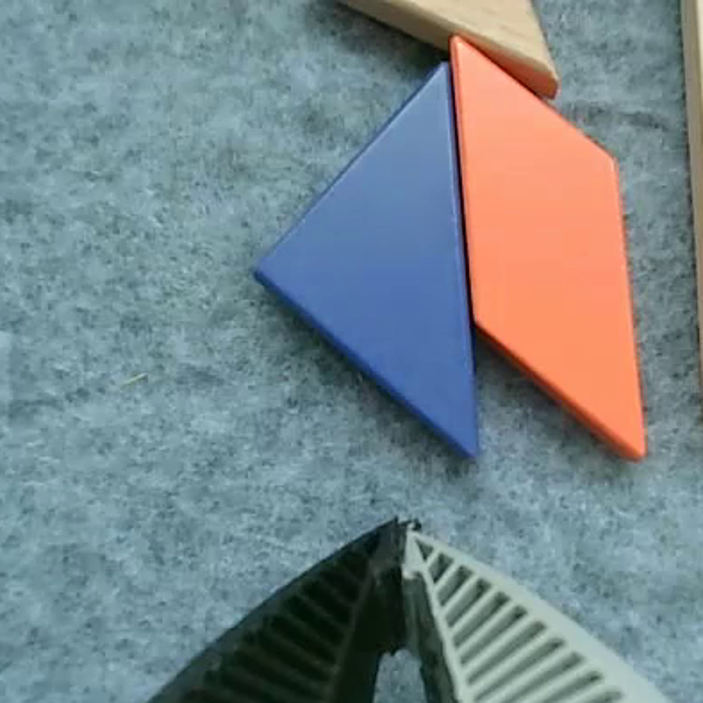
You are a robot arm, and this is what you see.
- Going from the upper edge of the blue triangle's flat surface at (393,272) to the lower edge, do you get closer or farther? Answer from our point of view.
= closer
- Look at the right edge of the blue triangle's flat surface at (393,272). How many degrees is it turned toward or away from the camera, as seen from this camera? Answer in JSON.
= {"direction": "toward", "degrees": 4}
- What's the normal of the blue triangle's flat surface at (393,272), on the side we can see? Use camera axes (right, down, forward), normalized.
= (-0.12, -0.20, -0.97)
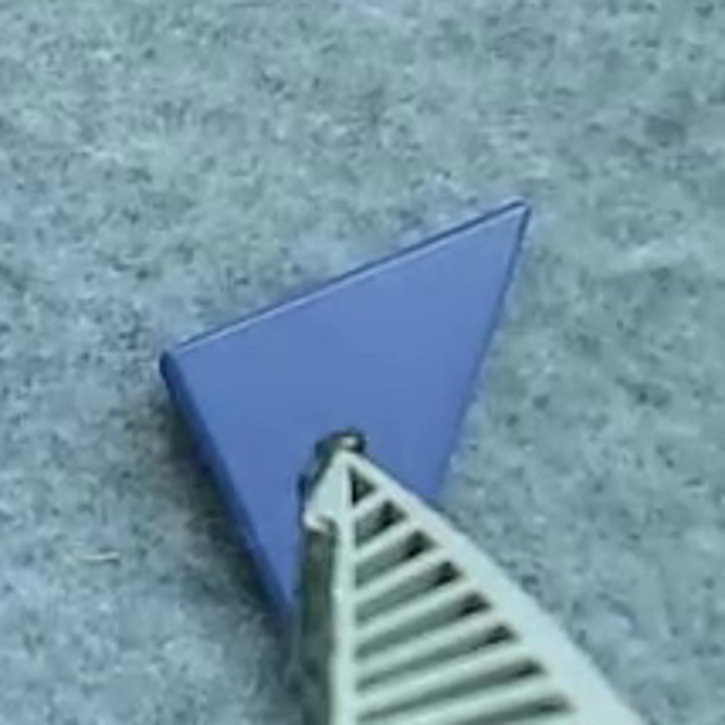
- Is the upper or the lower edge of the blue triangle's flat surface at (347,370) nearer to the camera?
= the lower edge
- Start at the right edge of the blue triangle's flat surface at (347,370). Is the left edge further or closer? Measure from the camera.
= closer
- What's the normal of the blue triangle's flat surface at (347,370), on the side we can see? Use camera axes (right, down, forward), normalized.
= (0.20, -0.26, -0.94)
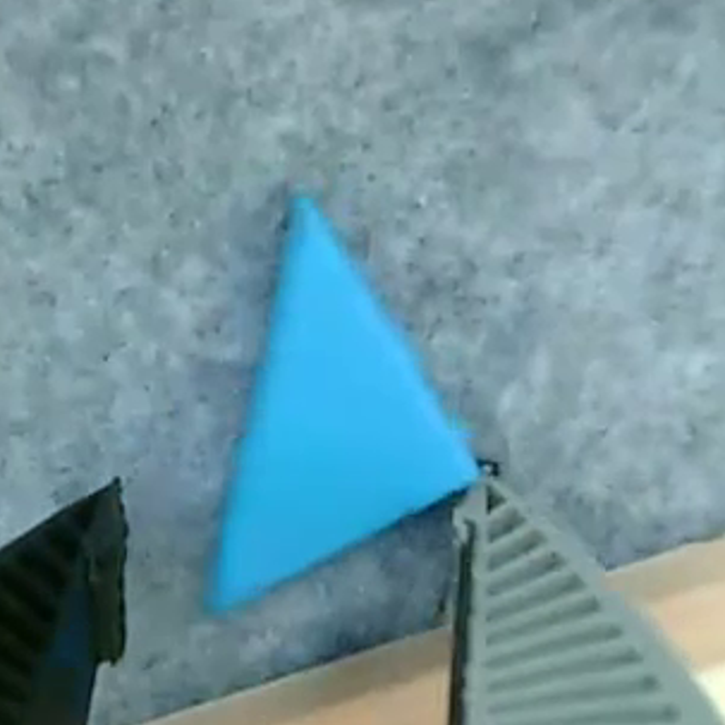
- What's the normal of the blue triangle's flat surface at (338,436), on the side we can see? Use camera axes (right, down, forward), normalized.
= (0.06, 0.31, -0.95)
